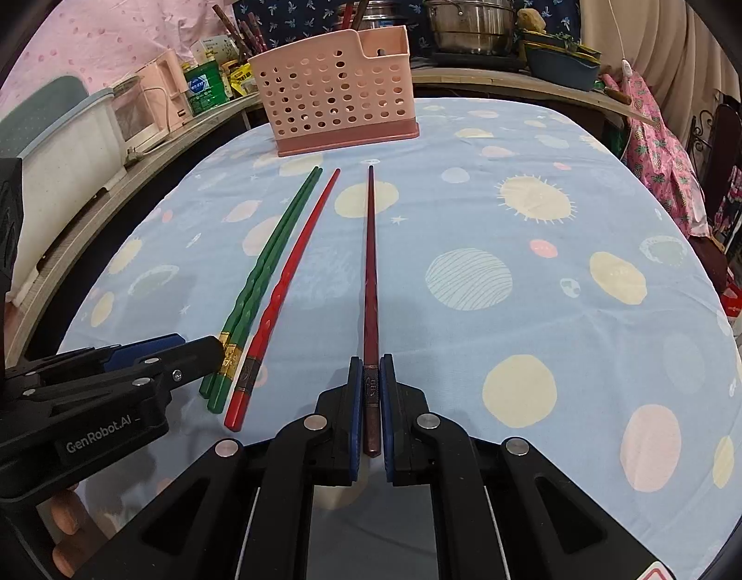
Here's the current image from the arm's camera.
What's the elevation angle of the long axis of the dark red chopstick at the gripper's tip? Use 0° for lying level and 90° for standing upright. 2°.
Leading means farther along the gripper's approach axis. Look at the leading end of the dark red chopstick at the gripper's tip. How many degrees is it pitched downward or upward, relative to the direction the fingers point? Upward by 34°.
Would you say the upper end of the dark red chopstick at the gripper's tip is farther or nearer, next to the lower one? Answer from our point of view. Farther.
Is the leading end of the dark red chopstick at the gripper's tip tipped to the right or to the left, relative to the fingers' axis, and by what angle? 0°.
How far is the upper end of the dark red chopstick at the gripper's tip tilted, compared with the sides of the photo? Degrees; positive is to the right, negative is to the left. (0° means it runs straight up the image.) 0
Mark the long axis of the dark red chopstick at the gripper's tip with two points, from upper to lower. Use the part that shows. (370, 165) and (371, 456)
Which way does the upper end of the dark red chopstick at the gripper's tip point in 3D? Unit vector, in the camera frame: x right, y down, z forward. (0.00, -0.74, 0.68)
